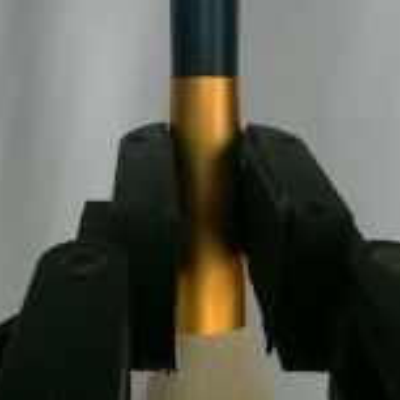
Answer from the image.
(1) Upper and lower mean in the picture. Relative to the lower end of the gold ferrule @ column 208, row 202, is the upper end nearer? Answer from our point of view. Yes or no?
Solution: yes
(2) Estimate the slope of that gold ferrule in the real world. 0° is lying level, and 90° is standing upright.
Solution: 2°
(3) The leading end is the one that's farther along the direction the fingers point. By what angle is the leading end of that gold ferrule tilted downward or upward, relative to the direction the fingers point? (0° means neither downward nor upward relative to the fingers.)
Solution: up by 74°
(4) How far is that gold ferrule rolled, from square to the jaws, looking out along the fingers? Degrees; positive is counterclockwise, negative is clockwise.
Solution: 2
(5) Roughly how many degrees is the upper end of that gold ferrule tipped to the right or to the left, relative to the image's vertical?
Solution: left by 1°
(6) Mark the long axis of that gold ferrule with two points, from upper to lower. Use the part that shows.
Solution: column 205, row 76 and column 210, row 333
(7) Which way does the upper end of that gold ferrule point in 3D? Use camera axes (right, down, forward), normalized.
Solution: x=-0.02, y=-0.99, z=-0.14
